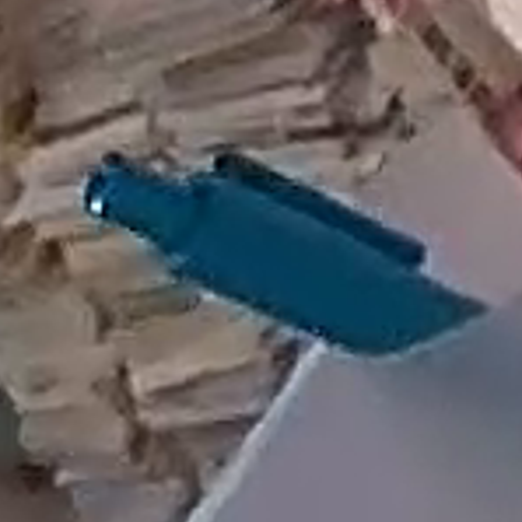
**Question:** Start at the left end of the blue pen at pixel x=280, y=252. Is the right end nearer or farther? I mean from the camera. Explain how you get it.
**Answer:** Ends: right x=473, y=328; left x=90, y=176
Axis, left to right (right, down, forward): [0.83, 0.33, 0.46]
Result: farther

